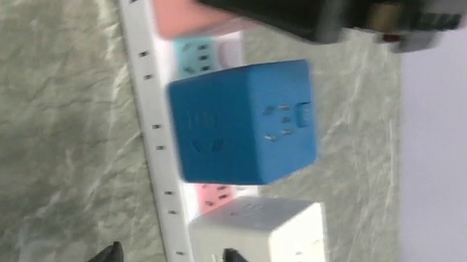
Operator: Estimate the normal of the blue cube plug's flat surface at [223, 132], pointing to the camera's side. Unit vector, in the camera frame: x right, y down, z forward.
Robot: x=-0.63, y=0.16, z=-0.76
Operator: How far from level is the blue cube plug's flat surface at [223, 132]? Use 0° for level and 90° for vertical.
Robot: 89 degrees
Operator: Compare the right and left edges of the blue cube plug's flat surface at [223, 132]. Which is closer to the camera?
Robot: right
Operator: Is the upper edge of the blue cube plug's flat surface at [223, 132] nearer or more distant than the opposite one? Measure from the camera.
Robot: nearer
